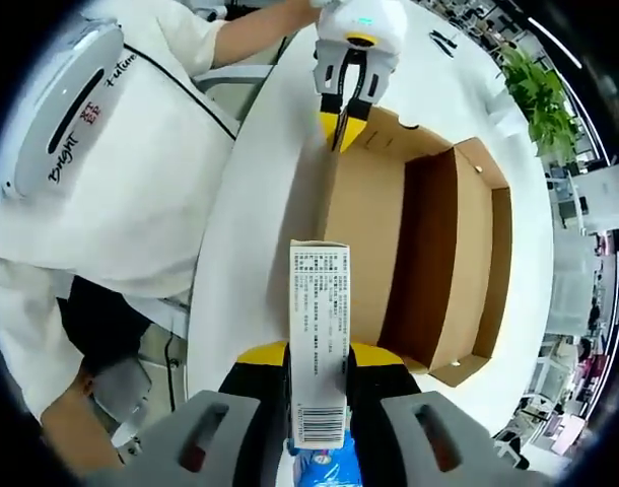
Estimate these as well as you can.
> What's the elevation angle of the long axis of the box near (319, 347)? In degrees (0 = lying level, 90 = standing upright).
6 degrees
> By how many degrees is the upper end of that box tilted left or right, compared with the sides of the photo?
1 degree right
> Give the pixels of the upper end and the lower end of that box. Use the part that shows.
(320, 241) and (317, 449)
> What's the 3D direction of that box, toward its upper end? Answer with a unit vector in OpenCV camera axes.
(0.01, -0.98, 0.20)
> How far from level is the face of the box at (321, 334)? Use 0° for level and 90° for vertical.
13 degrees
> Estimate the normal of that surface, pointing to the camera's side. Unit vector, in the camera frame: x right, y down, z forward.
(-0.02, -0.20, -0.98)
